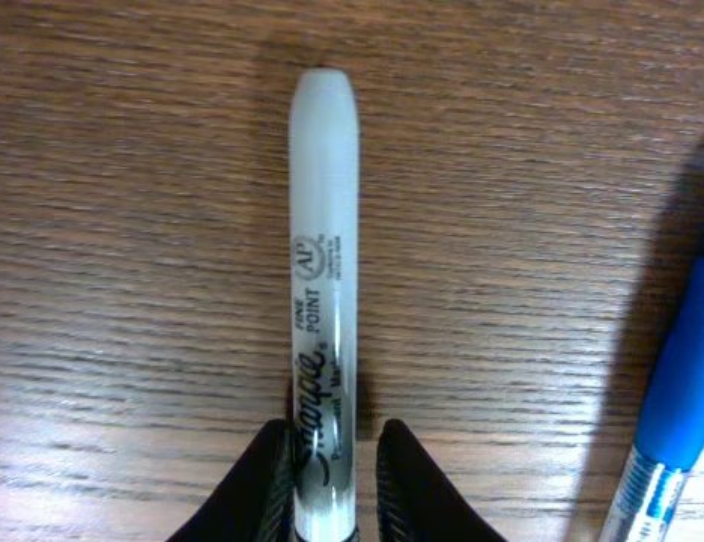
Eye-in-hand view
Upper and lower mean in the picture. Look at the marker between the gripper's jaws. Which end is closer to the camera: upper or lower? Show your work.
Ends: upper [324, 68]; lower [324, 541]
Axis, lower to upper (right, down, forward): [0.02, -0.96, -0.26]
Result: the upper end
